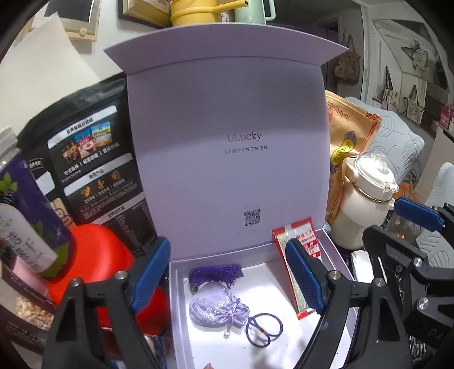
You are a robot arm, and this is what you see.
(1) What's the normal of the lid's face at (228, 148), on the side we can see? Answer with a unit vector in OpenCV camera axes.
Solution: x=0.16, y=0.28, z=-0.95
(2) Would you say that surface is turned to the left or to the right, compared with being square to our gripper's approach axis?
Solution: right
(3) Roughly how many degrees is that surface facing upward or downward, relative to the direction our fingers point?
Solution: down by 3 degrees
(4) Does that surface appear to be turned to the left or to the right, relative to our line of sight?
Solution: right
